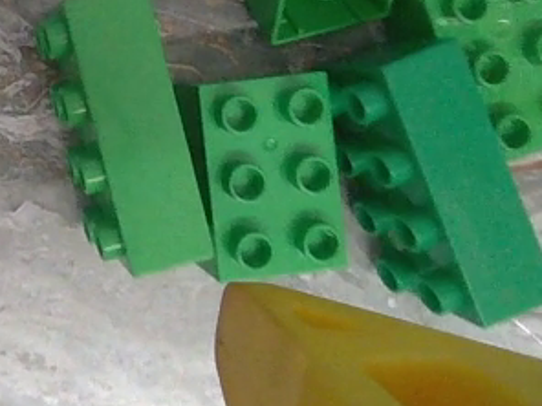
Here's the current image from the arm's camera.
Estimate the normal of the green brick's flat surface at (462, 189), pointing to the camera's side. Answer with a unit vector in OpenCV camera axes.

x=0.38, y=0.18, z=-0.91

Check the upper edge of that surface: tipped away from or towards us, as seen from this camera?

Towards.

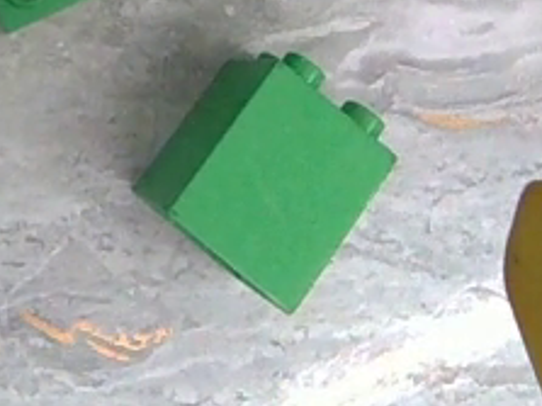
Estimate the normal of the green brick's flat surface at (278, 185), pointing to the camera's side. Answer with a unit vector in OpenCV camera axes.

x=0.33, y=0.17, z=-0.93

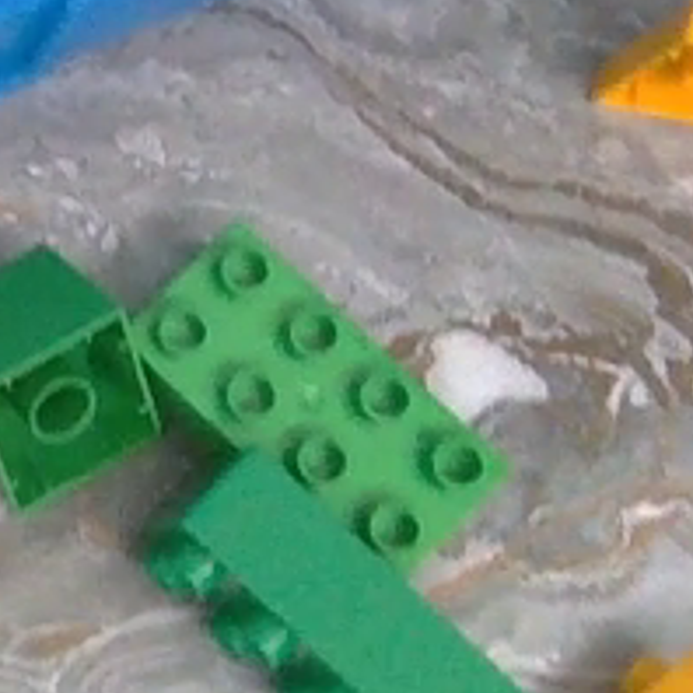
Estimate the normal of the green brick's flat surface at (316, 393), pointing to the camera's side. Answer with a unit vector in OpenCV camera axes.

x=0.34, y=-0.18, z=-0.92

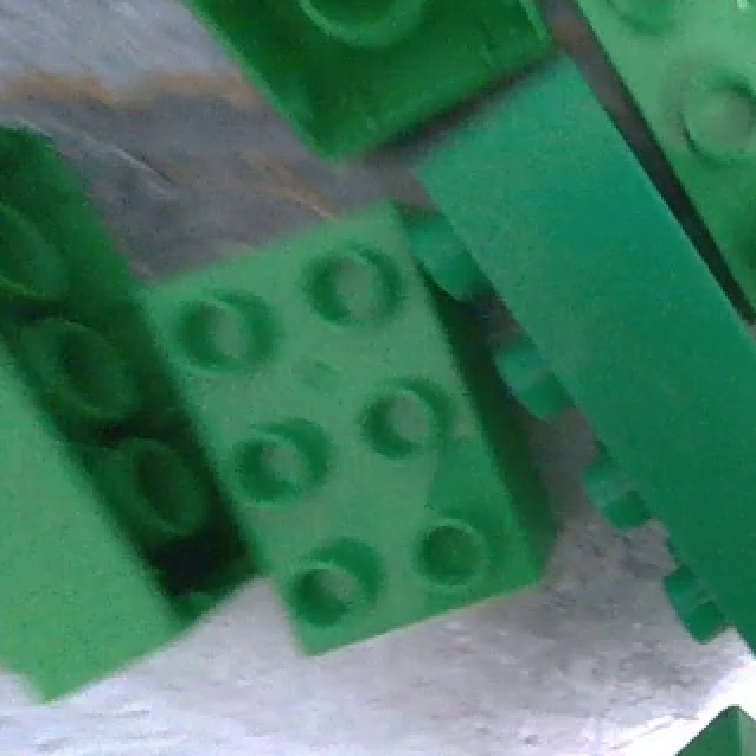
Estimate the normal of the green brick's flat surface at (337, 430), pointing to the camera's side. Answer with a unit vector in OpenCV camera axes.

x=-0.32, y=0.13, z=-0.94

